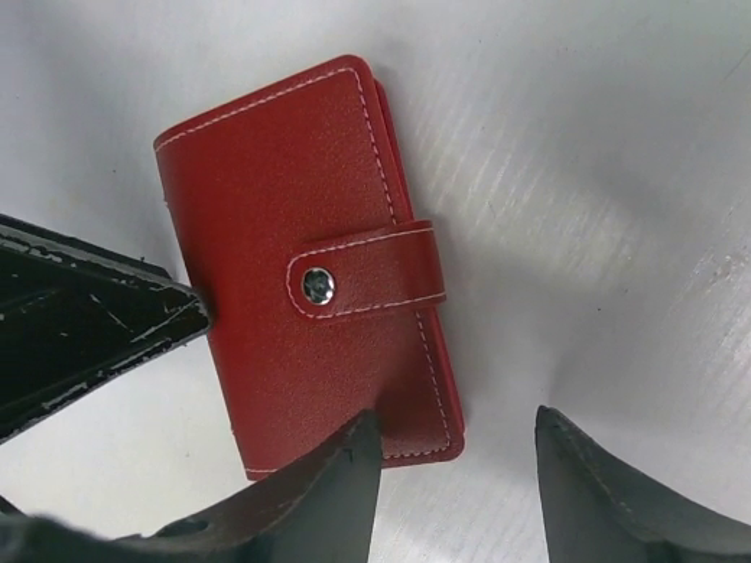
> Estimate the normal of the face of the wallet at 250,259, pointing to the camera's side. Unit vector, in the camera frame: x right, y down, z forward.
[-0.45, 0.10, -0.89]
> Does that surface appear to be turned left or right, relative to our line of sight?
left
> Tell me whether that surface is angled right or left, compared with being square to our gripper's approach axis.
left
